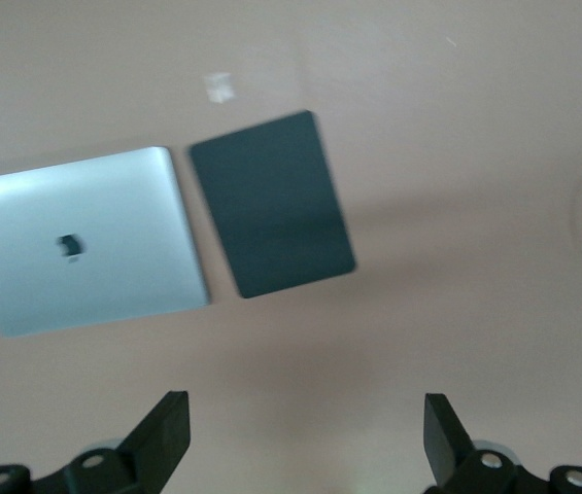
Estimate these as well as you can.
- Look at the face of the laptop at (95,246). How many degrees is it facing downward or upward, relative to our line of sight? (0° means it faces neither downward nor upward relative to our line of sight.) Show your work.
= Normal (right, down, forward): (-0.13, 0.28, -0.95)
Result: Downward by 19 degrees
